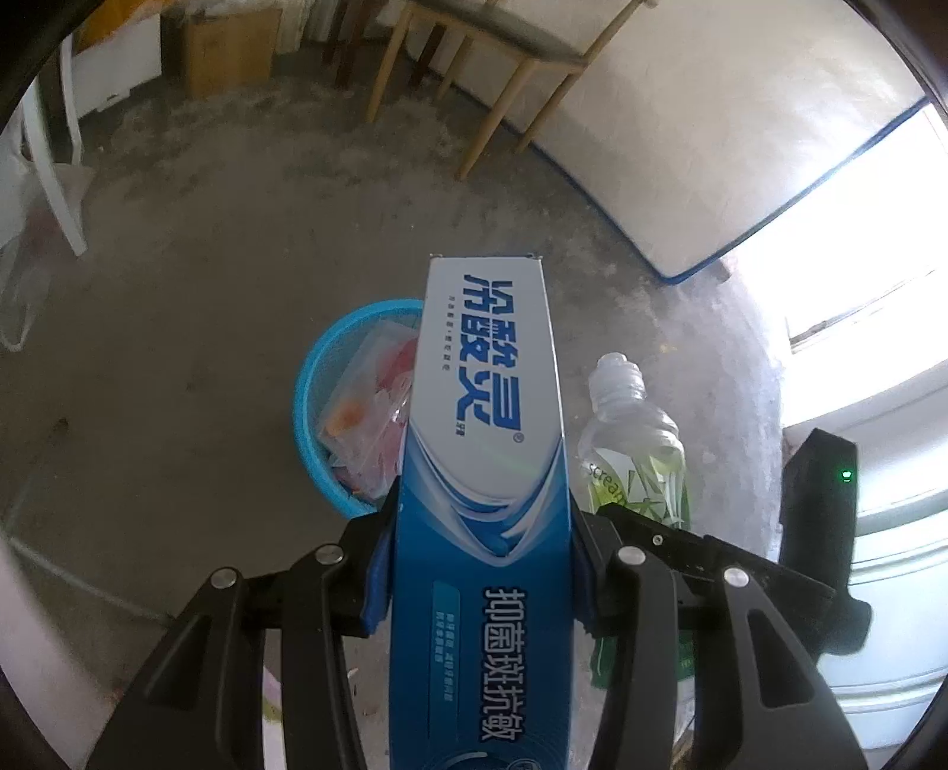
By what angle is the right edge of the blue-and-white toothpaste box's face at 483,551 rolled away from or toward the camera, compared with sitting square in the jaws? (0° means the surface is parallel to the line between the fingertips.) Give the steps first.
Normal (right, down, forward): (0.02, -0.61, -0.79)
Line between the fingertips: (1.00, 0.01, 0.01)
Result: 0°
